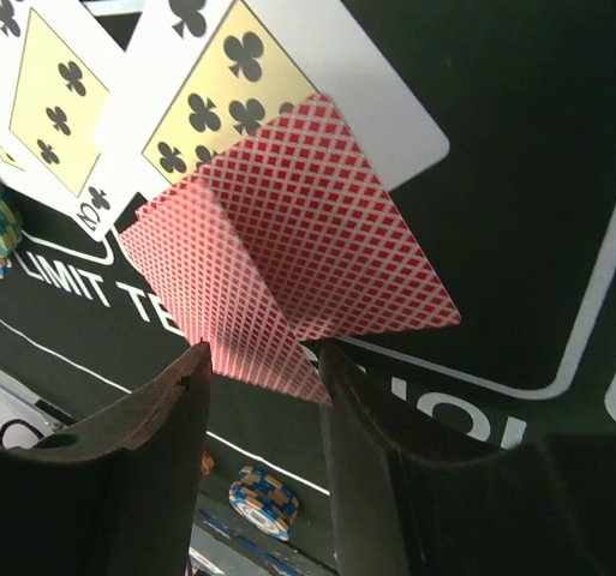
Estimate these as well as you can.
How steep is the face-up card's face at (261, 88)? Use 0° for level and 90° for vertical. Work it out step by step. Normal (right, down, forward): [-0.47, 0.64, -0.61]
Up: [-0.47, 0.64, -0.60]
Result: 0°
